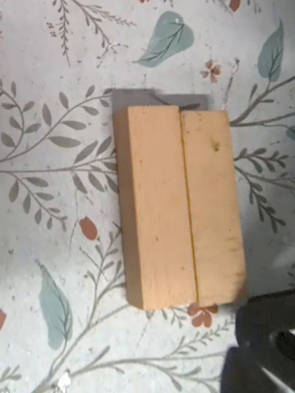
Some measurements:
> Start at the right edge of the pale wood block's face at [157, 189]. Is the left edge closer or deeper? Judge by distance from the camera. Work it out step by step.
Normal (right, down, forward): [0.47, -0.02, -0.89]
Result: Closer
